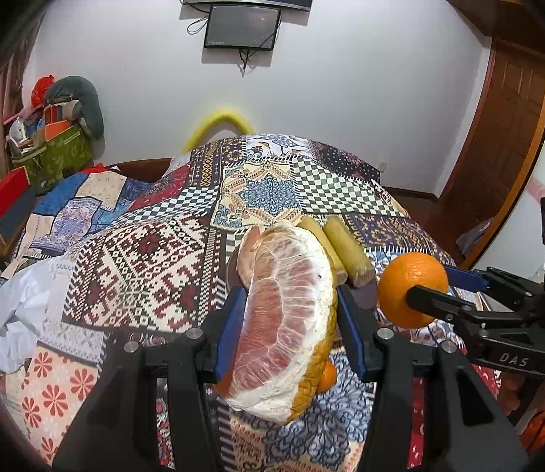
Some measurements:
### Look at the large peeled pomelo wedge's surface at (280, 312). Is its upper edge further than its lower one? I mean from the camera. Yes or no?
yes

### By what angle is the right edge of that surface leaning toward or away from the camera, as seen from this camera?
22° toward

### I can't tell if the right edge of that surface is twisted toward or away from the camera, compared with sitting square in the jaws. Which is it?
toward

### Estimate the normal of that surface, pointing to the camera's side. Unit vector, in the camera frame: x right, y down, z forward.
(-0.37, -0.64, -0.68)

